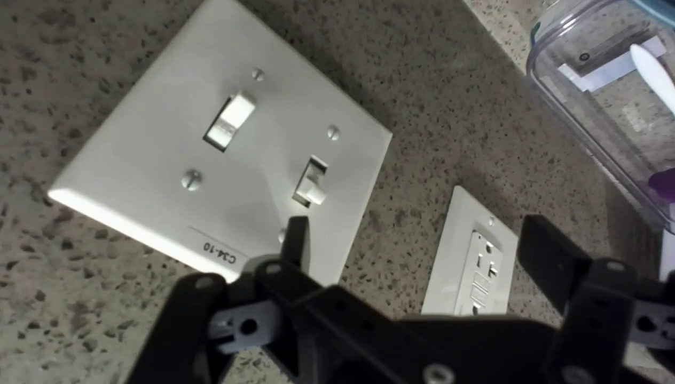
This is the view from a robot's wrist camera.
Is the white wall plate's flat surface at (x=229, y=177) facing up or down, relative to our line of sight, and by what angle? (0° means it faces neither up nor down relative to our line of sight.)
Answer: Up by 14 degrees.
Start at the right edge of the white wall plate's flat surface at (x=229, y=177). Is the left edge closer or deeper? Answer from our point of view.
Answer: Closer.
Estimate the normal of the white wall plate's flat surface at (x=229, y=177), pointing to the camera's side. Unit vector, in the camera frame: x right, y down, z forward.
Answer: (0.58, -0.20, -0.79)
